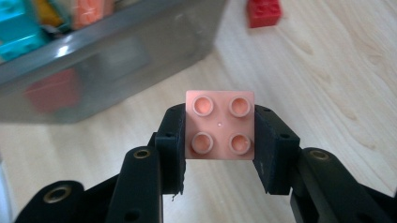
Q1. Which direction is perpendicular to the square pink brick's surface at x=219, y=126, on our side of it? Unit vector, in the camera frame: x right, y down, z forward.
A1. [-0.03, -0.08, -1.00]

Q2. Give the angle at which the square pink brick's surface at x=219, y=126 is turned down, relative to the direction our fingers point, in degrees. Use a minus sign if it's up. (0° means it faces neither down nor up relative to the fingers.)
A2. -22

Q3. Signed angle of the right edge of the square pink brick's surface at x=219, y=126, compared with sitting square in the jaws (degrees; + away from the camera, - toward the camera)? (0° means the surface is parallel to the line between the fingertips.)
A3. -3

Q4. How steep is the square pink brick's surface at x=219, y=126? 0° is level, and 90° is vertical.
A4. 6 deg

